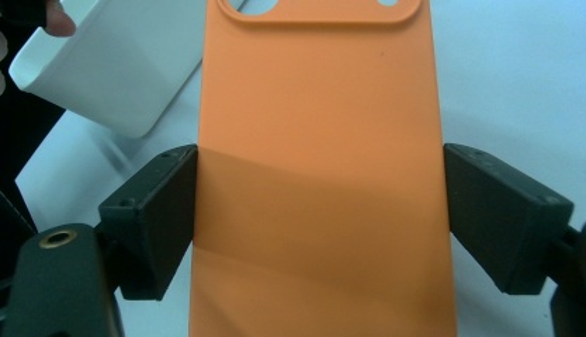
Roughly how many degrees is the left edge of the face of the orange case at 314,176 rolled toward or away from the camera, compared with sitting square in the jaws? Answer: 2° toward.
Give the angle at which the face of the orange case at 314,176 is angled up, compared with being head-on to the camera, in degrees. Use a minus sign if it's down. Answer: 2
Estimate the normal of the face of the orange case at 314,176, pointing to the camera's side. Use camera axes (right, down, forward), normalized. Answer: [0.02, -0.06, -1.00]
